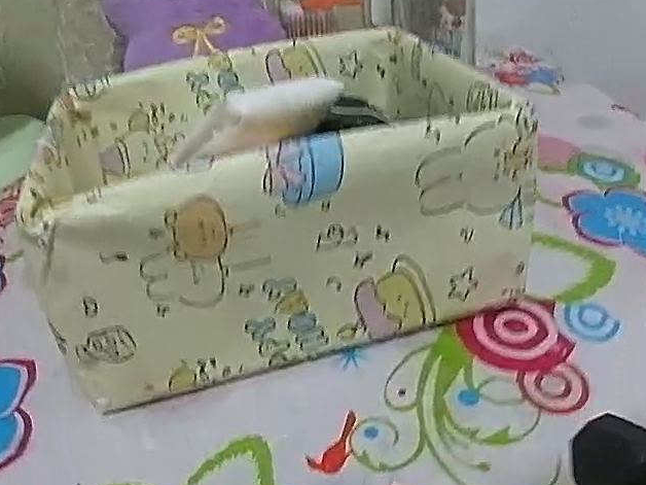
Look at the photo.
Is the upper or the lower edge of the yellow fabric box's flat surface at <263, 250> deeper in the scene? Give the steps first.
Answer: Normal (right, down, forward): x=0.30, y=0.52, z=-0.80
Result: Lower
